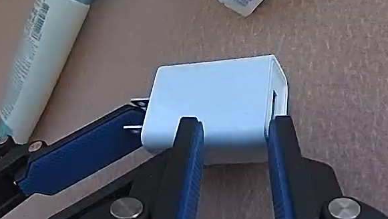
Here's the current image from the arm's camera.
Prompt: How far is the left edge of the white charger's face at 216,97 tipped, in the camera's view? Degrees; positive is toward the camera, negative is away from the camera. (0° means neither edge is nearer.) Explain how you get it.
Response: Normal (right, down, forward): x=-0.44, y=-0.42, z=-0.79
Result: -26

